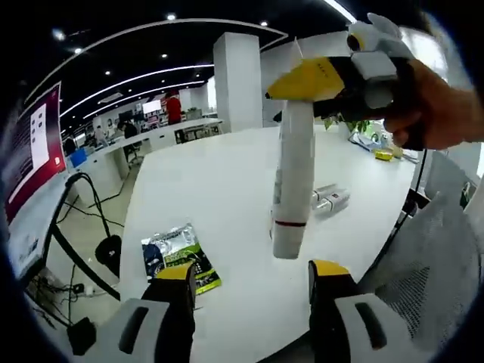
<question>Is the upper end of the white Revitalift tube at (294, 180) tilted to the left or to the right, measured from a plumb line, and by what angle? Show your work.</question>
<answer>Ends: upper (296, 101); lower (283, 258)
Axis, lower to upper (right, down, forward): (0.04, -0.99, -0.12)
Up: (-0.08, -0.88, -0.46)
Result: 0°</answer>
